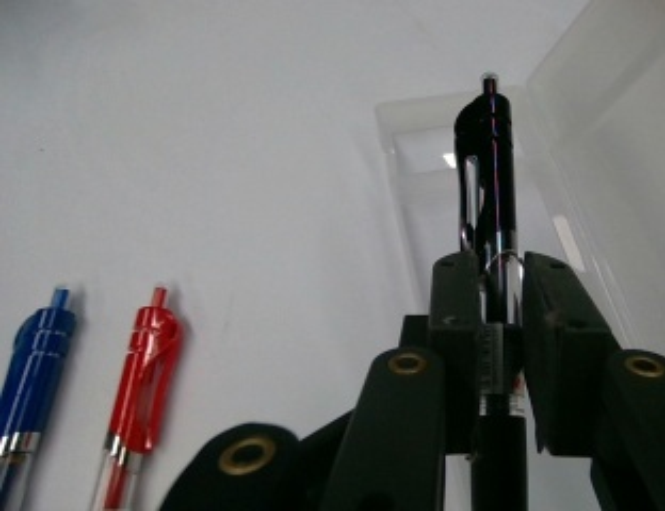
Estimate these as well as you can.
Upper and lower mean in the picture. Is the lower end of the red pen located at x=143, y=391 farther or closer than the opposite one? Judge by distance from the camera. Closer
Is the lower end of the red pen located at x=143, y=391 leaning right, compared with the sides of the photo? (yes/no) No
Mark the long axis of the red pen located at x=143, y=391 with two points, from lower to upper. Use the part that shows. x=113, y=508 and x=168, y=289
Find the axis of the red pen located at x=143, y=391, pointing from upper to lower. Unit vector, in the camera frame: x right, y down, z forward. [-0.08, 0.91, -0.42]
